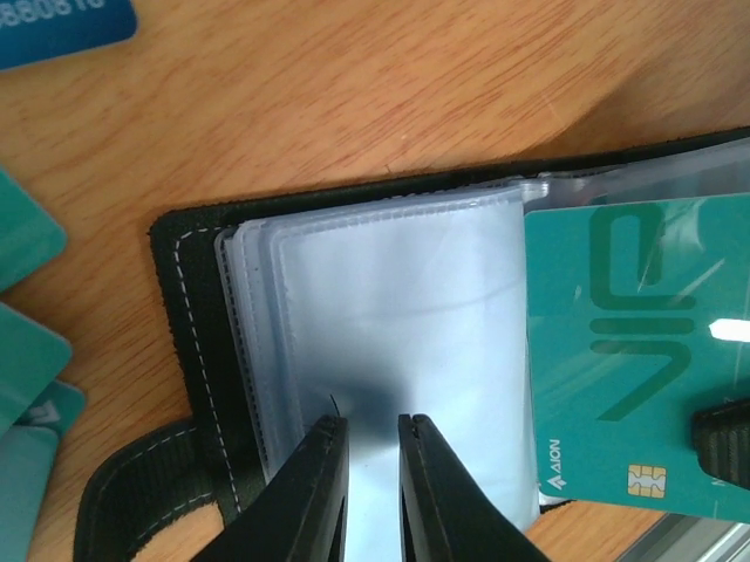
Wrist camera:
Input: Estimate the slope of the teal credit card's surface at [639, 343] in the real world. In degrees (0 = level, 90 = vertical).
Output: 40 degrees
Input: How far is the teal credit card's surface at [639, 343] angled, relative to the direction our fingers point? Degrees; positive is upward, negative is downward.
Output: -1
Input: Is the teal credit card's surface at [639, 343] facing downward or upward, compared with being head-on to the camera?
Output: downward
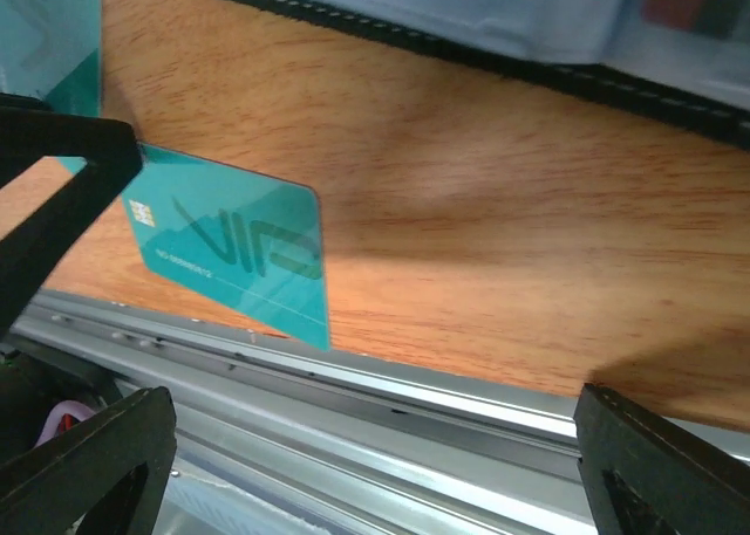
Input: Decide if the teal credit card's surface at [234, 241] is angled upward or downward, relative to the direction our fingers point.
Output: downward
